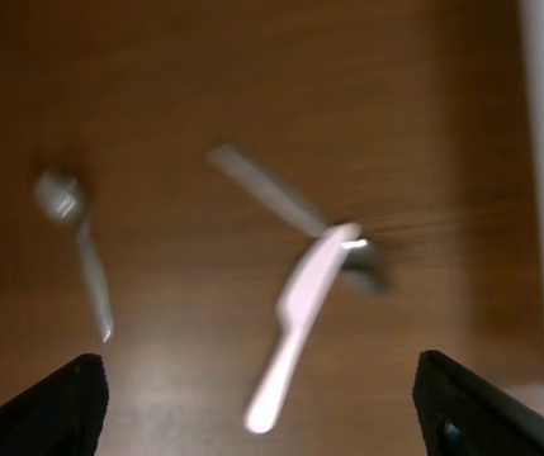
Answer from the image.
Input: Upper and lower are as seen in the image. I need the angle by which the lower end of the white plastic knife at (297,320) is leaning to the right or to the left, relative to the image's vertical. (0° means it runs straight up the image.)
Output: 20 deg left.
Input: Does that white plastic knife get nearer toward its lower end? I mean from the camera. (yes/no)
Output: No.
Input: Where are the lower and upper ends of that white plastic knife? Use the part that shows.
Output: (255,434) and (336,216)
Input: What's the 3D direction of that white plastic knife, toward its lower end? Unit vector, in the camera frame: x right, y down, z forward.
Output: [-0.29, 0.91, 0.29]
